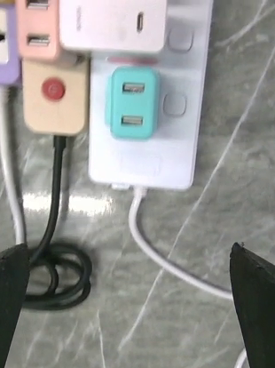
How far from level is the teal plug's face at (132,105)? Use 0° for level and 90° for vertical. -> 0 degrees.
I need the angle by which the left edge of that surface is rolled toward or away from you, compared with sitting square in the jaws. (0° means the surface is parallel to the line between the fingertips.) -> Away from me by 4 degrees.
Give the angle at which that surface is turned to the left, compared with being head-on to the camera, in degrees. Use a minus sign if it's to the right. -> 6
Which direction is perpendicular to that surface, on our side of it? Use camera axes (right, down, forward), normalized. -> x=-0.09, y=0.23, z=-0.97
